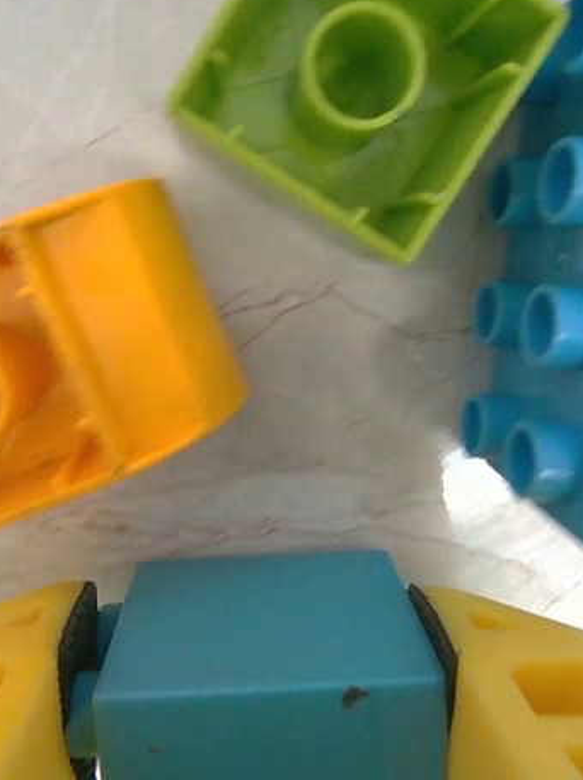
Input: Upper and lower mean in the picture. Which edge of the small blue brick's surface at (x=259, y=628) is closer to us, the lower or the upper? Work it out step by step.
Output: Normal (right, down, forward): [-0.04, -0.98, -0.18]
Result: The lower edge
